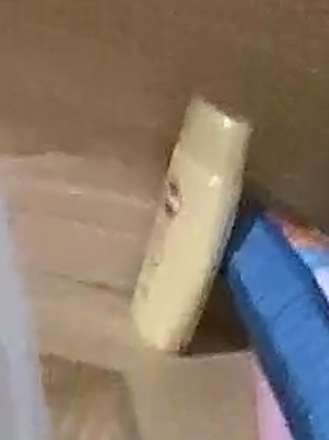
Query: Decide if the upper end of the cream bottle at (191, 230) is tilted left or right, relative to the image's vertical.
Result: right
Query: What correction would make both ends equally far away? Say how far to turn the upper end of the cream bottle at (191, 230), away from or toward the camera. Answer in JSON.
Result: {"turn": "away", "degrees": 19}
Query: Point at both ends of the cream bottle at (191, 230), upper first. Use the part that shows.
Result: (222, 106) and (153, 352)
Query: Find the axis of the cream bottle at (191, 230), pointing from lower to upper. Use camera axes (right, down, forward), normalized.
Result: [0.31, -0.90, -0.32]
